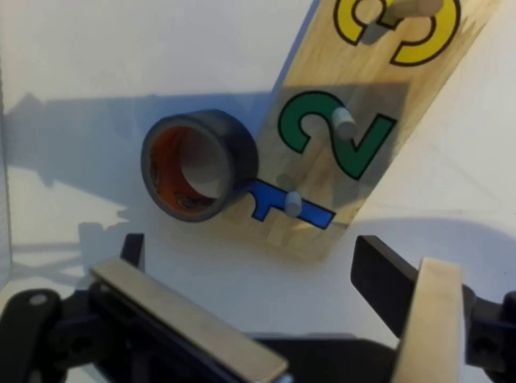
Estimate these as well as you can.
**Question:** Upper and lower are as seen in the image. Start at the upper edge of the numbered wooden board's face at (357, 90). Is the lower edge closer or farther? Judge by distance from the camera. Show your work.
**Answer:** Normal (right, down, forward): (-0.11, 0.38, -0.92)
Result: Farther.

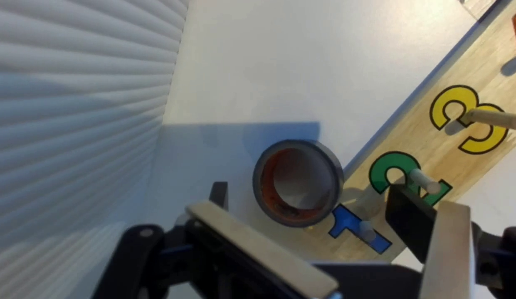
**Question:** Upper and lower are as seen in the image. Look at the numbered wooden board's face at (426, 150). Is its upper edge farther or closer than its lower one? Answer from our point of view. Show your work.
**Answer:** Normal (right, down, forward): (-0.17, 0.21, -0.96)
Result: Closer.

